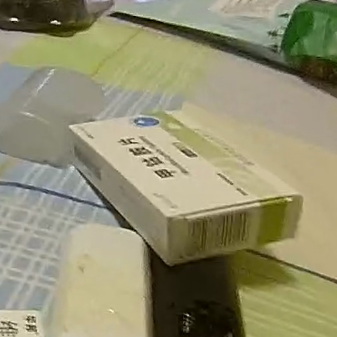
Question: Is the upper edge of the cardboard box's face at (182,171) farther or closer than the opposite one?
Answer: farther

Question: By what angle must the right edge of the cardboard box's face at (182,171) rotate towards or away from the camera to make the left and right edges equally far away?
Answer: turn it 5 deg towards the camera

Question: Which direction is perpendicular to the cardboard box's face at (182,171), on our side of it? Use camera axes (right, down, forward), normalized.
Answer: [0.03, -0.90, -0.43]

